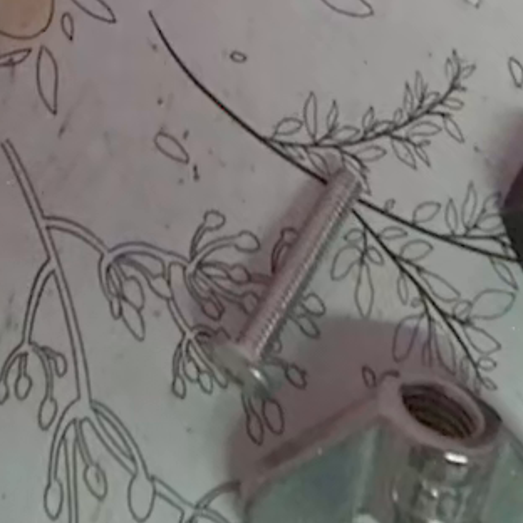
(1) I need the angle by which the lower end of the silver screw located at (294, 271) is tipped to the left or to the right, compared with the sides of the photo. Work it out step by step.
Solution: Ends: lower (234, 386); upper (349, 163)
Result: to the left by 27 deg
